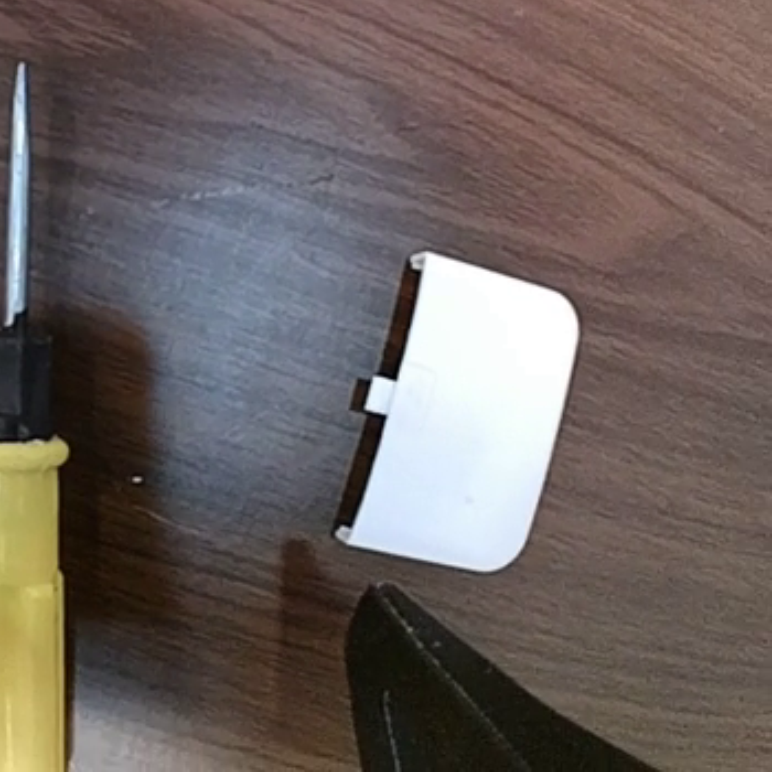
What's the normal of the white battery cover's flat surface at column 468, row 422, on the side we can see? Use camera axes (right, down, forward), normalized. [0.30, 0.04, -0.95]
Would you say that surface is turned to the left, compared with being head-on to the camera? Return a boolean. false
